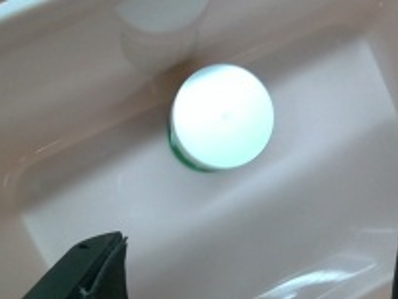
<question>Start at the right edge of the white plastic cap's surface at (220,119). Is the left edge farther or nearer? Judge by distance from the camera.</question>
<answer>Nearer</answer>
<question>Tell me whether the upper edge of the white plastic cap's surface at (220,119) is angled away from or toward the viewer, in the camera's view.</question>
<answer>Away</answer>
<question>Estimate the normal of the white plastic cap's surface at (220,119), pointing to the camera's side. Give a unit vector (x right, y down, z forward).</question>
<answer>(0.09, -0.11, -0.99)</answer>
